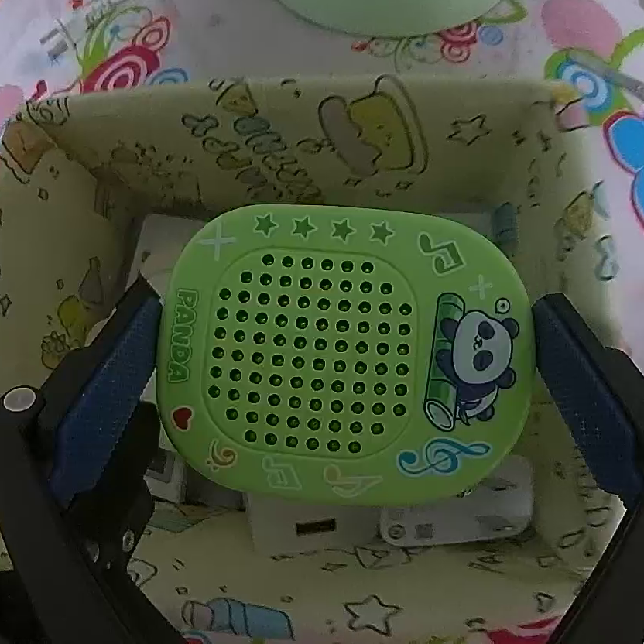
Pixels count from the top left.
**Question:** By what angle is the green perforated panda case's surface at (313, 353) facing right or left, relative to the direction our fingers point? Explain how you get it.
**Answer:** Normal (right, down, forward): (-0.05, -0.09, -0.99)
Fingers: (0.05, -0.55, 0.83)
Result: 0 degrees

